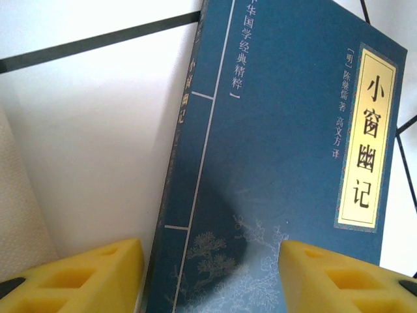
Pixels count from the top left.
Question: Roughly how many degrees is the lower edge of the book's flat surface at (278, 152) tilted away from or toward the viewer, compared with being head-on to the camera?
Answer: 1° toward.

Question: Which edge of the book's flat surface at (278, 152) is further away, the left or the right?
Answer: Right.

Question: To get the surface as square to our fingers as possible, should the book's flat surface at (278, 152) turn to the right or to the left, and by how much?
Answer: Turn it 28° left.

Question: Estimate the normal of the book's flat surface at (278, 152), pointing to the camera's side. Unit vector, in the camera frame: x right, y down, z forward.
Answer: (0.42, -0.01, -0.91)

